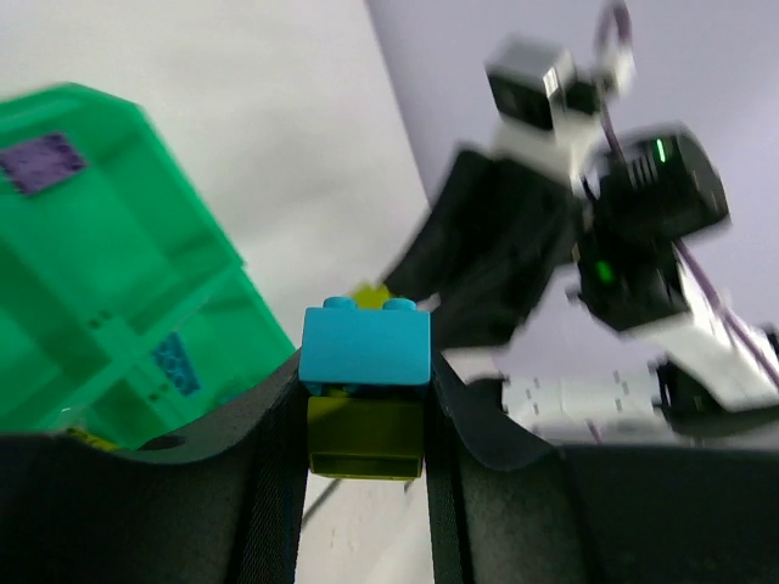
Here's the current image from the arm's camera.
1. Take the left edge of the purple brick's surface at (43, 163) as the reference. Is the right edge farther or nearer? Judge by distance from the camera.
Farther.
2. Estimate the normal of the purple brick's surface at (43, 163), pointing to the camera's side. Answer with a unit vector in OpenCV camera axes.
[0.84, -0.16, -0.51]
